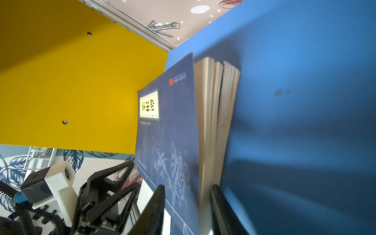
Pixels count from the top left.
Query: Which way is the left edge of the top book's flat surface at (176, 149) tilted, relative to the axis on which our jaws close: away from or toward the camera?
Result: Away.
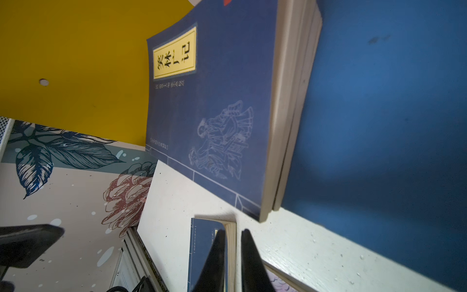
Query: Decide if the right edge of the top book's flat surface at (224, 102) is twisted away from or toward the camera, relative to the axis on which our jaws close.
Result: Toward.
